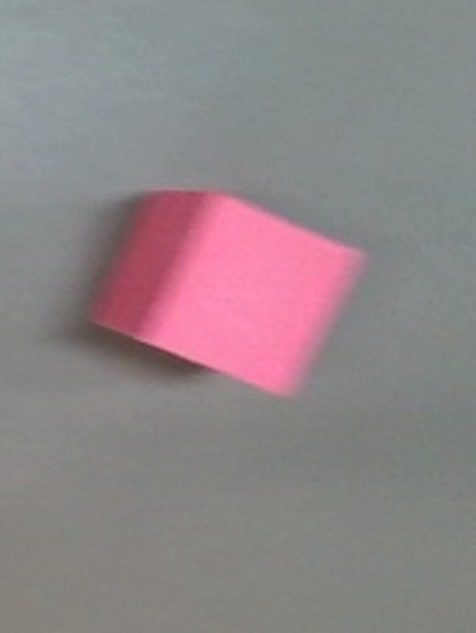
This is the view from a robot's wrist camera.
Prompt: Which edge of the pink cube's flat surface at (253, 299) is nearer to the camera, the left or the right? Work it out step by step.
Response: Normal (right, down, forward): x=0.46, y=0.13, z=-0.88
Result: The left edge

